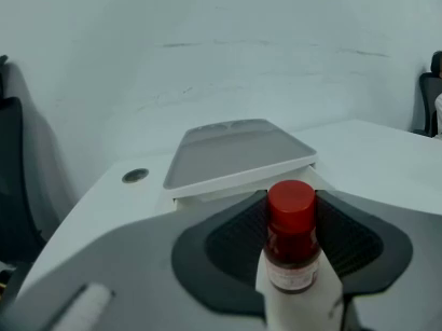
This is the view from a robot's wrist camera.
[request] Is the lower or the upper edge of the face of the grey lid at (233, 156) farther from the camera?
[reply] The upper edge.
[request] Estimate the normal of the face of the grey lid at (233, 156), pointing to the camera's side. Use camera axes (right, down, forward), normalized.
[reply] x=-0.19, y=-0.87, z=-0.46
